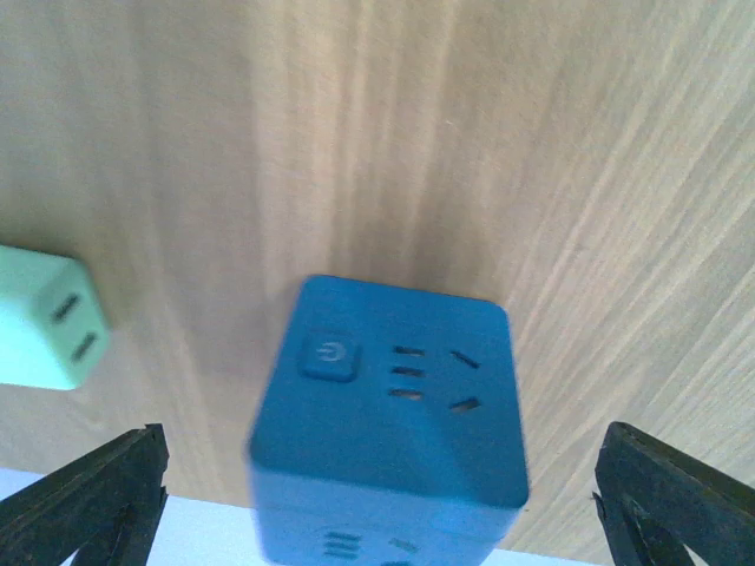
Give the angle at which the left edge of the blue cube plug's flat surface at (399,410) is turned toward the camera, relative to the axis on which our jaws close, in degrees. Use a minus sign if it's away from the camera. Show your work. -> Normal (right, down, forward): x=0.11, y=-0.76, z=-0.64
Line between the fingertips: x=1.00, y=-0.01, z=0.00
Result: 7
